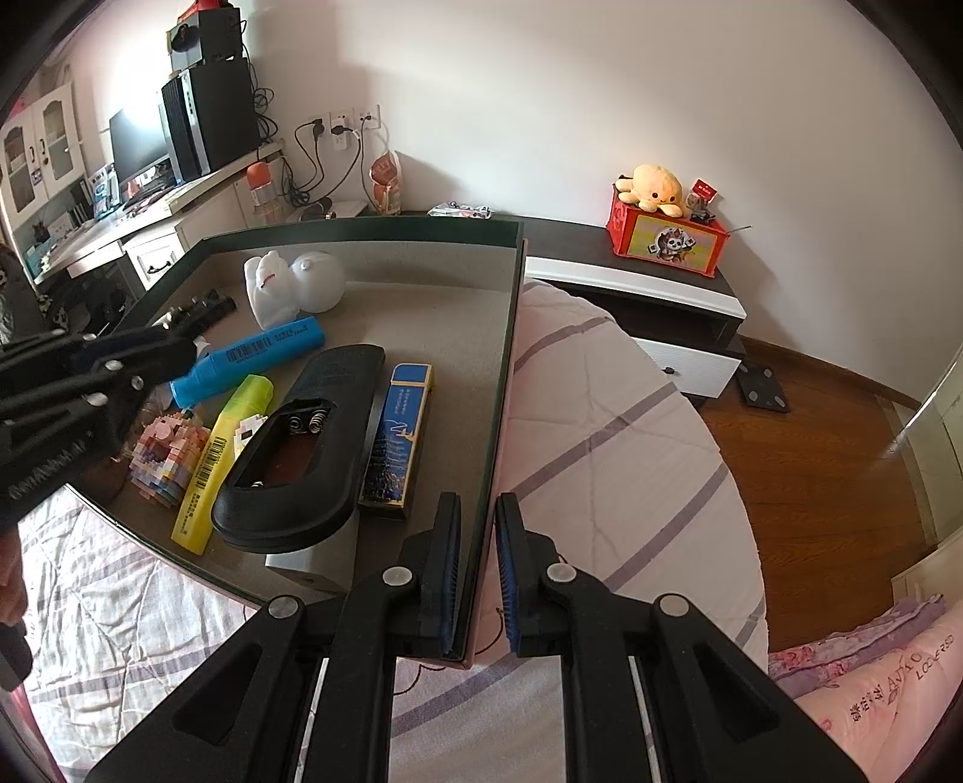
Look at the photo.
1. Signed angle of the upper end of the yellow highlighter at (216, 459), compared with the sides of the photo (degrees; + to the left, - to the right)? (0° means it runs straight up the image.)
-24
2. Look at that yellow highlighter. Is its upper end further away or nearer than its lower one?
further away
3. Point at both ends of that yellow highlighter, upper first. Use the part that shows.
(260, 373) and (182, 547)
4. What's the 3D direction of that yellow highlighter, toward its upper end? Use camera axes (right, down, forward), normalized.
x=0.18, y=-0.80, z=0.58
